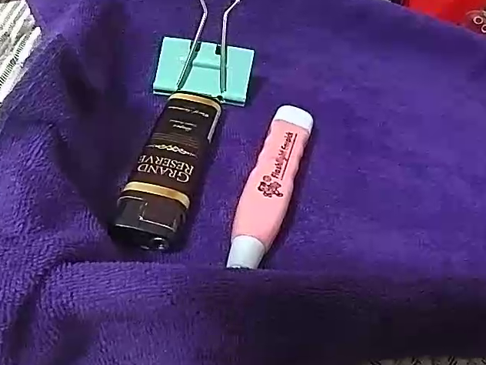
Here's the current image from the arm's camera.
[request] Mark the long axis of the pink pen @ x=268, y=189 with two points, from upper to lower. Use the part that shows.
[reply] x=298, y=108 and x=240, y=271
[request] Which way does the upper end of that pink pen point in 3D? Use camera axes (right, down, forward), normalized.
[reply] (0.27, -0.67, 0.69)
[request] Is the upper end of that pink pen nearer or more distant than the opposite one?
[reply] more distant
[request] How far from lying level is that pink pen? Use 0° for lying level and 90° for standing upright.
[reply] 1°
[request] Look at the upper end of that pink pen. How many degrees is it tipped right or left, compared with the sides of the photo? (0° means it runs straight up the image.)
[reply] 20° right
